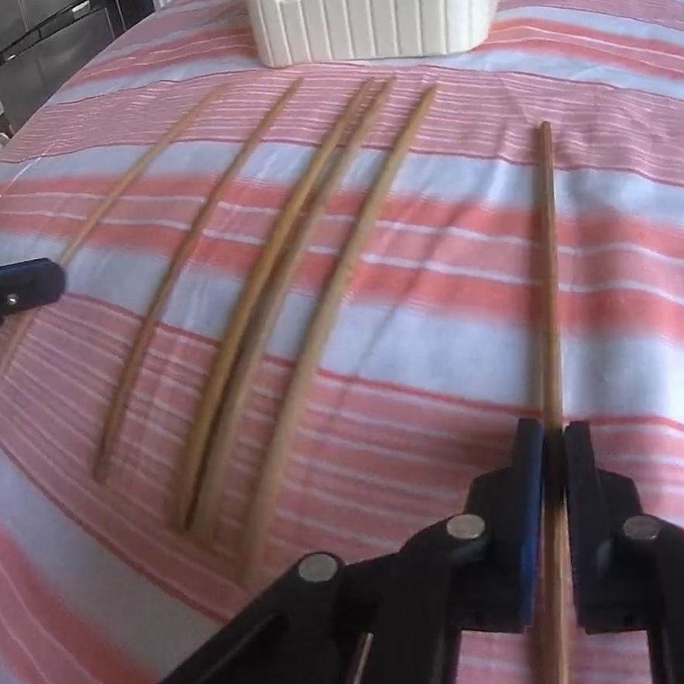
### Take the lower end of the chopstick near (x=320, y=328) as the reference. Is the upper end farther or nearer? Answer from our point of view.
Farther.

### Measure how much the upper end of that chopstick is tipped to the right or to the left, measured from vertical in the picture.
21° right.

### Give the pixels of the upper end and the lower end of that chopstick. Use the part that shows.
(x=437, y=86) and (x=247, y=585)

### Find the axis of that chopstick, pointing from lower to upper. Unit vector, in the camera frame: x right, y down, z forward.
x=0.31, y=-0.85, z=0.42

